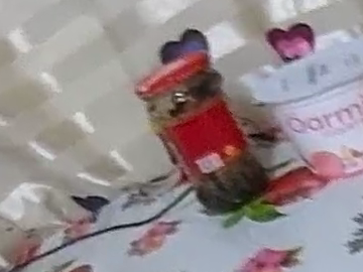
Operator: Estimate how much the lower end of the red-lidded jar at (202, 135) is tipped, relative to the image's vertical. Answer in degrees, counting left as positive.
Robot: -27
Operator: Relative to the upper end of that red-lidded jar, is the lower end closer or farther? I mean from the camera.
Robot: farther
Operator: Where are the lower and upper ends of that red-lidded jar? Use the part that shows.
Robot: (238, 207) and (165, 64)
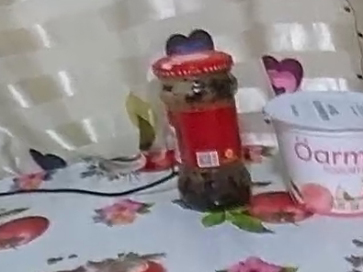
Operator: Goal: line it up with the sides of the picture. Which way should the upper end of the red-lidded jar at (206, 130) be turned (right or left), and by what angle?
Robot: turn it 10 deg right
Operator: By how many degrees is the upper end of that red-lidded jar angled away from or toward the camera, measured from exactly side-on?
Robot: 18 deg toward
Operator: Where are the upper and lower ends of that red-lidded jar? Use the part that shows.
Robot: (191, 52) and (218, 209)
